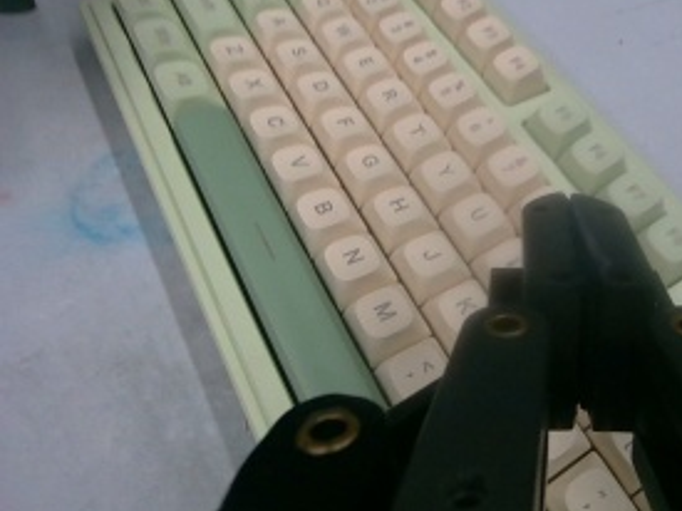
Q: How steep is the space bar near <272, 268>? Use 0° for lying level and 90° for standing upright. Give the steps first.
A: Ends: upper <191, 103>; lower <349, 423>
Axis, lower to upper (right, down, forward): x=-0.41, y=-0.75, z=0.51
Up: x=-0.08, y=-0.52, z=-0.85
Result: 0°
